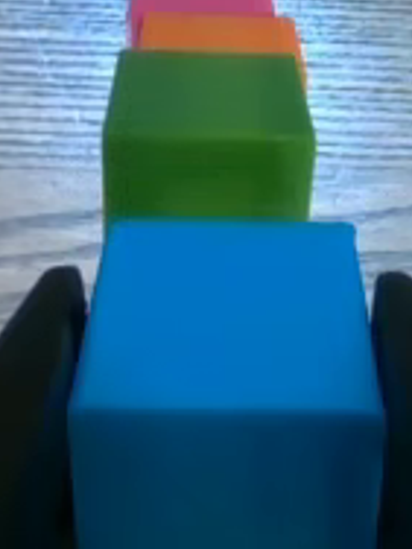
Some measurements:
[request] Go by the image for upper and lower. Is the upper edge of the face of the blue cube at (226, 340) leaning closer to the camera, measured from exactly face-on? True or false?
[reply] false
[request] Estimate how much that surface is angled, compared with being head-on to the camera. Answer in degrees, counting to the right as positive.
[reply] 2
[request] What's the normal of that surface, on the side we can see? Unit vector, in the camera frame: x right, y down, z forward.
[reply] x=0.01, y=-0.72, z=-0.70
